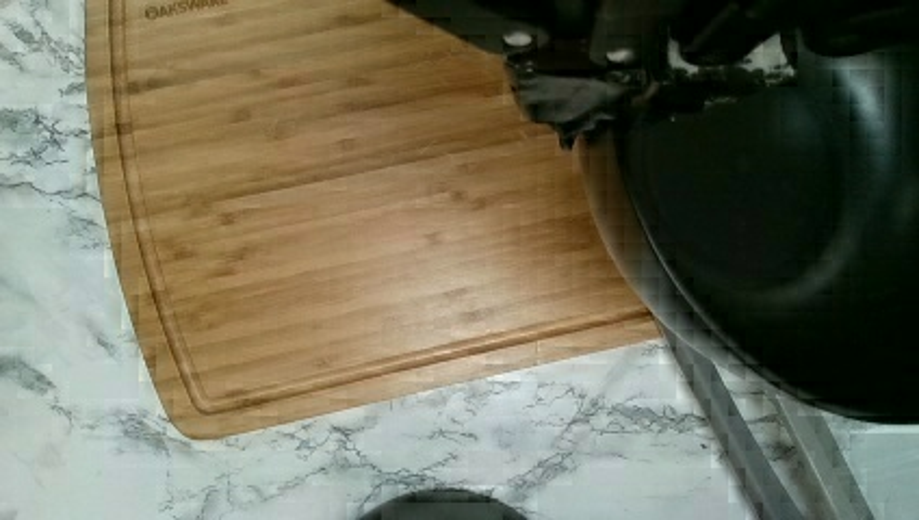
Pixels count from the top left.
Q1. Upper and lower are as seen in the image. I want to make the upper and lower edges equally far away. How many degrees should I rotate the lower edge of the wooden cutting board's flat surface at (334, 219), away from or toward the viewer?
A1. Turn it away from the viewer by 5 deg.

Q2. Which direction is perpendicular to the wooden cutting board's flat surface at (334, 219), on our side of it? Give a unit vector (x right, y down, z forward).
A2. (0.04, -0.03, -1.00)

